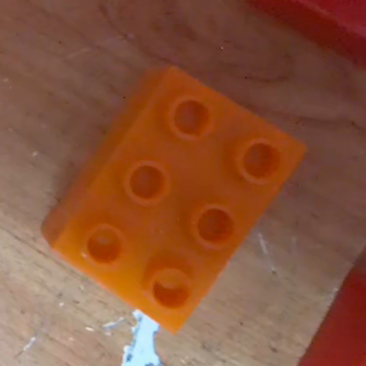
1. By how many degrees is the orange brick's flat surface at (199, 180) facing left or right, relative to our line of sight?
Right by 20 degrees.
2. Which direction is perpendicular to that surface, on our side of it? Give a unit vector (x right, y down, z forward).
[0.32, 0.10, -0.94]
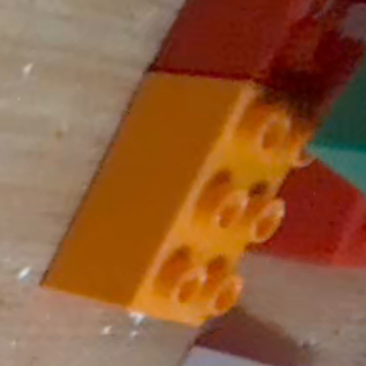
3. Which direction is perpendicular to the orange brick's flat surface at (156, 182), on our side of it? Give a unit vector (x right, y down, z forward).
[-0.35, -0.17, -0.92]
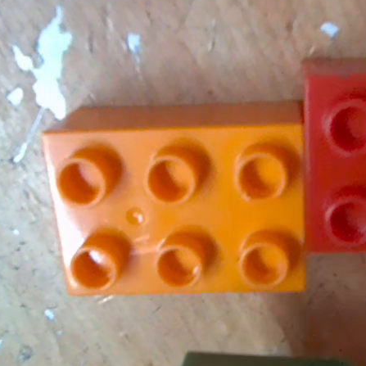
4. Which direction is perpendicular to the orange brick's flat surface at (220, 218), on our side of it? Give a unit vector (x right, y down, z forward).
[-0.15, 0.28, -0.95]
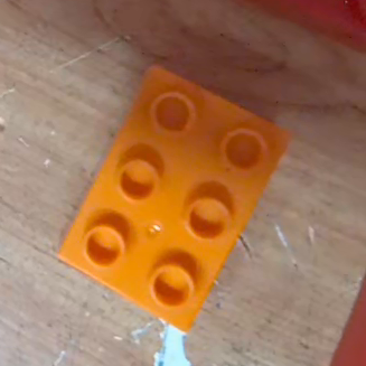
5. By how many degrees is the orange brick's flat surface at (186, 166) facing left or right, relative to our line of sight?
Right by 4 degrees.
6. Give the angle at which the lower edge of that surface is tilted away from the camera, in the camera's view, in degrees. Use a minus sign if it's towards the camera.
3
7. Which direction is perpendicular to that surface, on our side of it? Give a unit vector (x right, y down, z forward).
[0.07, 0.07, -0.99]
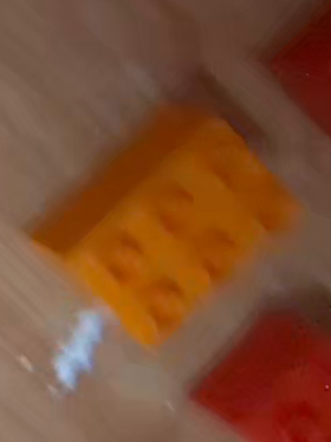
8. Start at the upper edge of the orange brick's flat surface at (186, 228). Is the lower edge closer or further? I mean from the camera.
Further.
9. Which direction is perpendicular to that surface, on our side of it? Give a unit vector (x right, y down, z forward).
[0.59, 0.19, -0.79]
